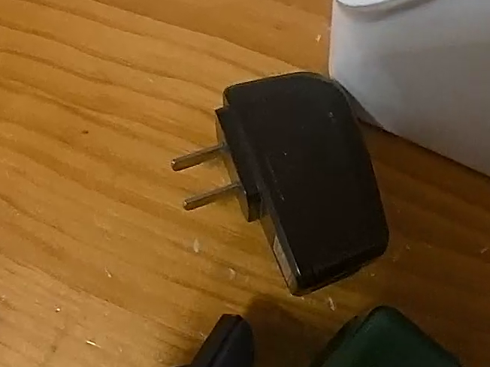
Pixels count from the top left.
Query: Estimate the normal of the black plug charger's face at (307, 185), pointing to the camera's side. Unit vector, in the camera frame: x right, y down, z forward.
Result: [0.05, -0.34, -0.94]
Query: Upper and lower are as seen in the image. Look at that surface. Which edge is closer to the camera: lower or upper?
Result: the lower edge
